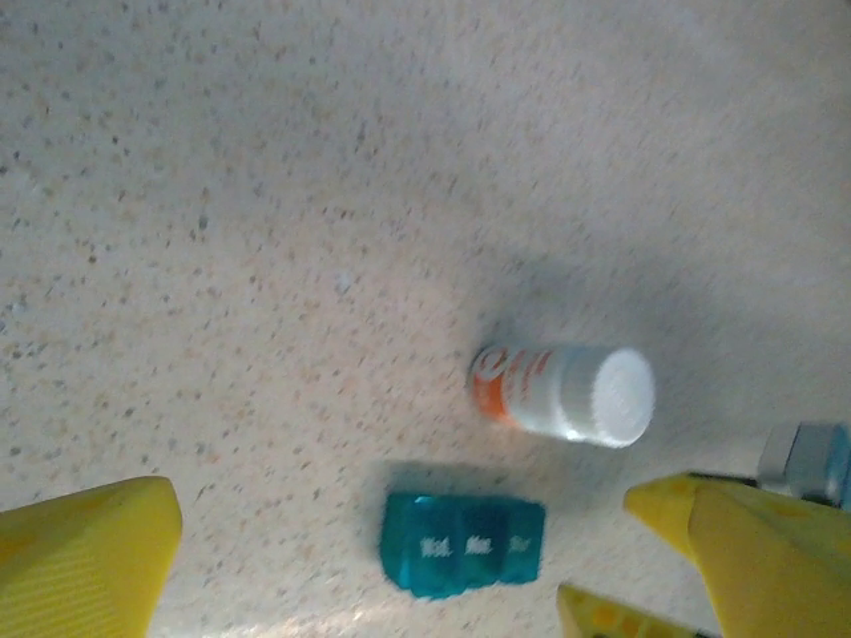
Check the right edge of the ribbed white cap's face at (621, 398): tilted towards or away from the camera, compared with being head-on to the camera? away
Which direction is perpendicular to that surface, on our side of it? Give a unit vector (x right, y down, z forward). (0.53, -0.04, -0.85)
